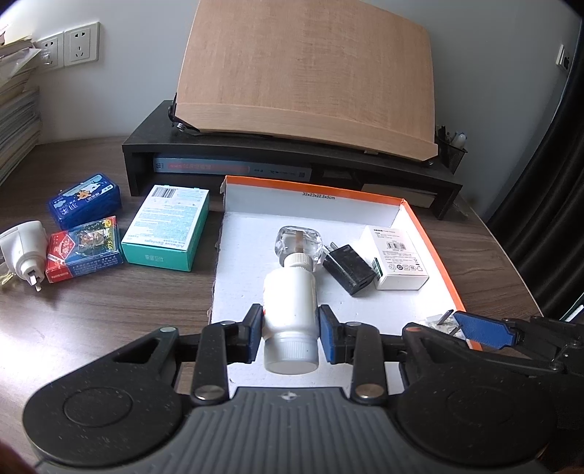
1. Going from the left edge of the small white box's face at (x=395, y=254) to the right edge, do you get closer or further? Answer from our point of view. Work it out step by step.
Normal (right, down, forward): (0.18, -0.72, -0.67)
Result: further
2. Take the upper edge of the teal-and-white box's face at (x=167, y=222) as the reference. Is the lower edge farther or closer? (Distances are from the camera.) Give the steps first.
Normal (right, down, forward): (0.19, -0.71, -0.68)
Result: closer
